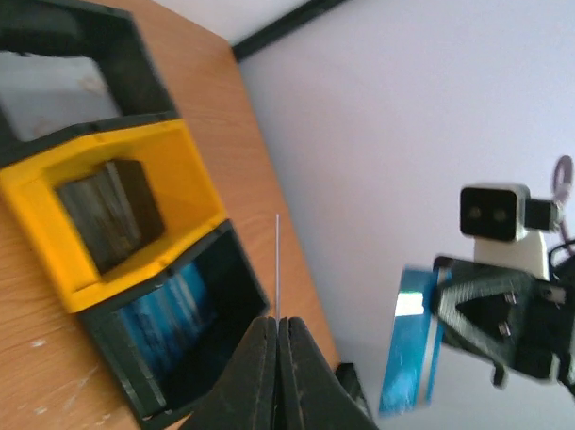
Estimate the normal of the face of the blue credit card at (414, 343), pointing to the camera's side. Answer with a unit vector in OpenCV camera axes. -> x=0.47, y=0.00, z=-0.88
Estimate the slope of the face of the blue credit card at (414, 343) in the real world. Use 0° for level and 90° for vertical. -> 40 deg.
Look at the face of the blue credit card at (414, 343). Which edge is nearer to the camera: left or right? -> Left.
